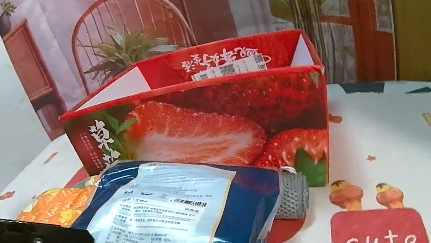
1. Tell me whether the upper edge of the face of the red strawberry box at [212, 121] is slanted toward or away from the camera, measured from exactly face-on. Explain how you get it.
Normal (right, down, forward): x=-0.22, y=0.47, z=-0.85
Result: toward
